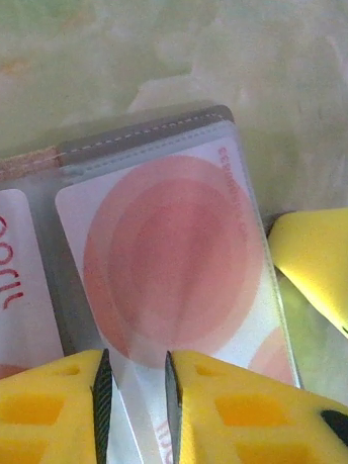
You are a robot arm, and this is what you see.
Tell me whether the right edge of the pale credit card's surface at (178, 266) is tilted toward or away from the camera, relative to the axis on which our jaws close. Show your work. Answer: Normal (right, down, forward): (0.54, 0.05, -0.84)
Line between the fingertips: (1.00, 0.01, 0.08)
Result: away
